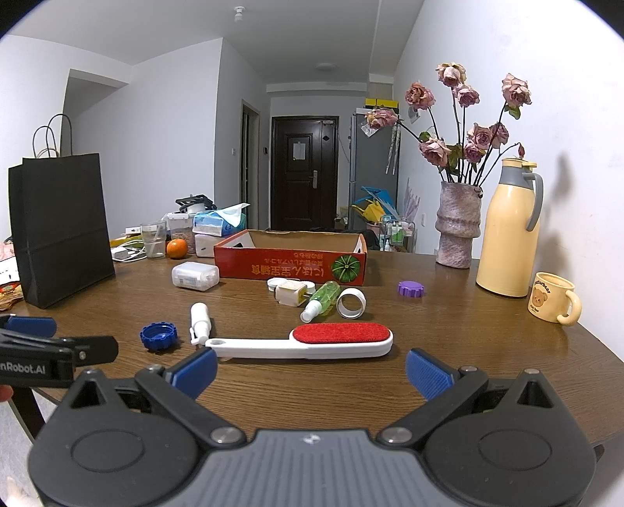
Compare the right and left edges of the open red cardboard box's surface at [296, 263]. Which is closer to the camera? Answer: Right
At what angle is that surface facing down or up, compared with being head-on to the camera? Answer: 19° down
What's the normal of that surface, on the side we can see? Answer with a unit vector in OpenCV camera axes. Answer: x=-0.12, y=0.28, z=-0.95
